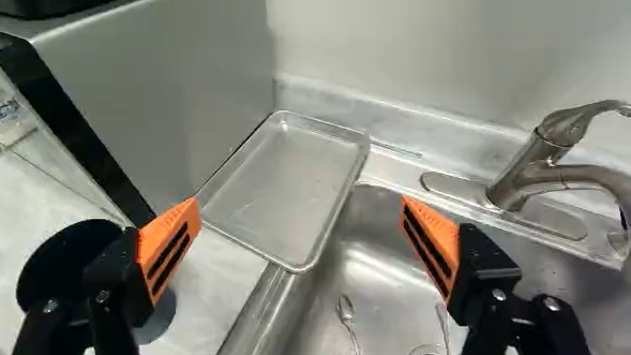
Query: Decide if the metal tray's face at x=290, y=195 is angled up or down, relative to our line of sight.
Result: up
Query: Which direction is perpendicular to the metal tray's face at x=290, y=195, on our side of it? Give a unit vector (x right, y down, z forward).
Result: [0.03, -0.64, -0.77]
